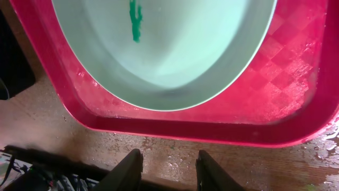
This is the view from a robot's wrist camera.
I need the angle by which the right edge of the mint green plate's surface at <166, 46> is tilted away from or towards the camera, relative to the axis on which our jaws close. 22 degrees towards the camera
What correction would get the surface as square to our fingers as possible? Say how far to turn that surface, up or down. Turn it 3 degrees up
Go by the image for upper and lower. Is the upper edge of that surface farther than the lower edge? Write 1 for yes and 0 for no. 0
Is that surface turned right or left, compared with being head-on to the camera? Left
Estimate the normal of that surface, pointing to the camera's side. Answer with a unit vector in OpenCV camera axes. [-0.38, 0.43, -0.82]
